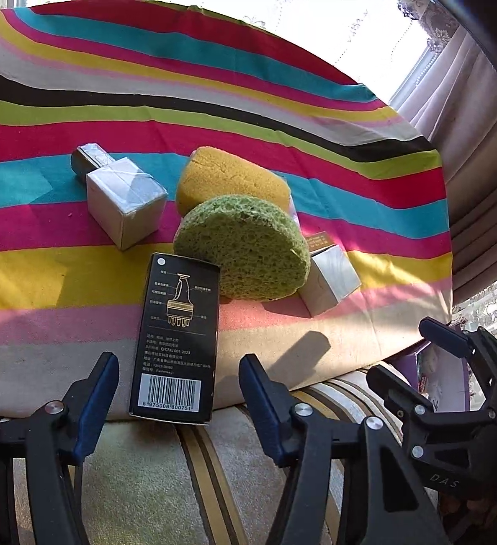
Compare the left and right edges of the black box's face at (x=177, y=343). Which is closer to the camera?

left

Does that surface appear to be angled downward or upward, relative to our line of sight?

up

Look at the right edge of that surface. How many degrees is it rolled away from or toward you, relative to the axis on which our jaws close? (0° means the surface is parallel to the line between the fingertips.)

11 deg away

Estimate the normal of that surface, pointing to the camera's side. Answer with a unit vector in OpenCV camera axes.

(0.44, -0.46, -0.78)

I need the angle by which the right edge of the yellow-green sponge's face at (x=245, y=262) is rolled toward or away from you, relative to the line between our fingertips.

19 deg toward

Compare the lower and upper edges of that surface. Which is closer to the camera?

upper

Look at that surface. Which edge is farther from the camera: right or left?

left

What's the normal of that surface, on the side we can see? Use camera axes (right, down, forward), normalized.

(-0.18, 0.77, -0.62)

